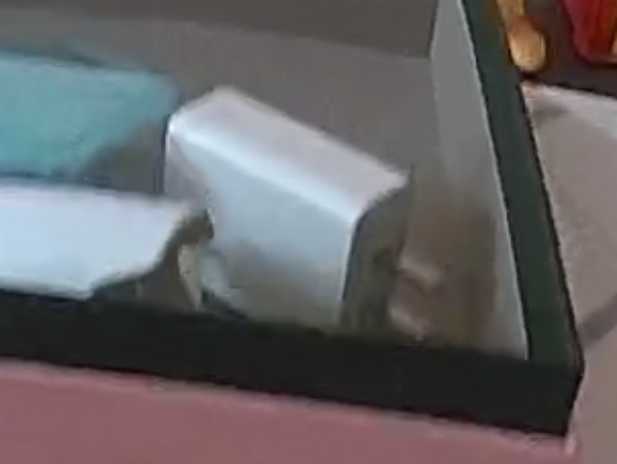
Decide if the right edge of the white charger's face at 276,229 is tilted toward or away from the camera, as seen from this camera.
toward the camera

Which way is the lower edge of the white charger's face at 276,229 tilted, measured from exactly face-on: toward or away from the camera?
away from the camera

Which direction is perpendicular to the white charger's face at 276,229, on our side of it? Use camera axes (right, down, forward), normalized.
x=-0.53, y=0.30, z=-0.79

